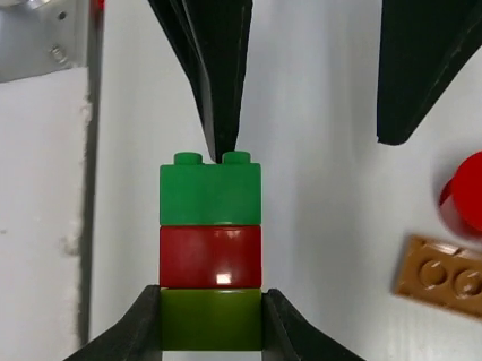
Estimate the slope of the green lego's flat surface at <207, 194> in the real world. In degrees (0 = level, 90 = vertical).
15°
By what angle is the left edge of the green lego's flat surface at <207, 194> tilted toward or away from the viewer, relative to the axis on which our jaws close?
3° away from the viewer
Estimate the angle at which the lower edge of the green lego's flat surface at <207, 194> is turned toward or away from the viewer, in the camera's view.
7° toward the viewer
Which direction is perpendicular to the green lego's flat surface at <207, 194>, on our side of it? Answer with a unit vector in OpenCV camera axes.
(0.00, -0.16, -0.99)
